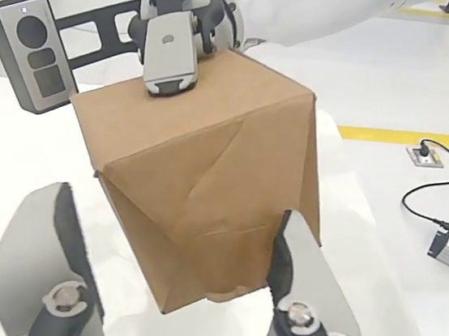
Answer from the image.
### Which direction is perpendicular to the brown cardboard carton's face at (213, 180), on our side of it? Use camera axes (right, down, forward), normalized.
x=0.36, y=0.22, z=-0.91

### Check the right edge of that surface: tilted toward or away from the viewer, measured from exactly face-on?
away

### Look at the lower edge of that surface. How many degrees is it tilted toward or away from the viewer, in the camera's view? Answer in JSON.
{"direction": "away", "degrees": 15}

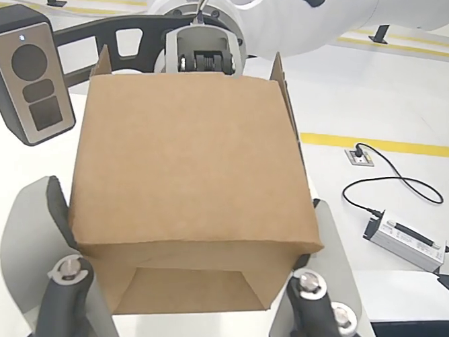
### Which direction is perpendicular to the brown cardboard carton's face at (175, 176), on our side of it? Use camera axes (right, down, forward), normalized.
x=0.10, y=-0.59, z=-0.80

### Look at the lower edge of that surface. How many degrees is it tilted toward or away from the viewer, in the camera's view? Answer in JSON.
{"direction": "toward", "degrees": 34}

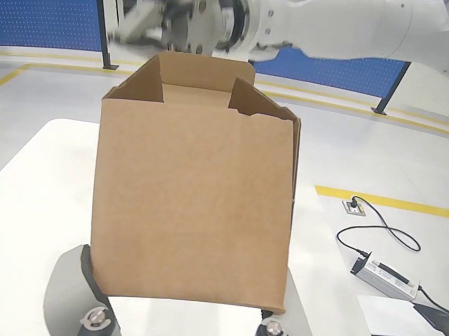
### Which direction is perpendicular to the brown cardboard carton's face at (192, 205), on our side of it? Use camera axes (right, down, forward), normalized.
x=0.13, y=-0.40, z=-0.91

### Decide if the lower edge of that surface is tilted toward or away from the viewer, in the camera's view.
toward

